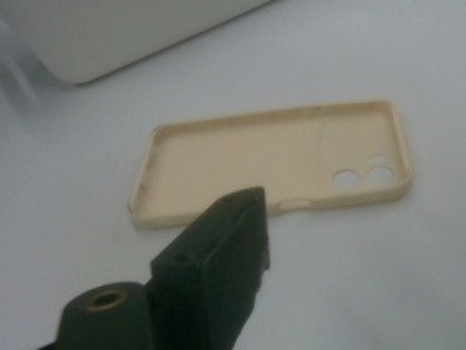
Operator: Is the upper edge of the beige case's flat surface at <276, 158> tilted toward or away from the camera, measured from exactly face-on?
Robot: away
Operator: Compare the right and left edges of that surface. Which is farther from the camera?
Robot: left
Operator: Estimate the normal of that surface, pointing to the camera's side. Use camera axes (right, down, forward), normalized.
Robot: [-0.30, -0.62, -0.73]
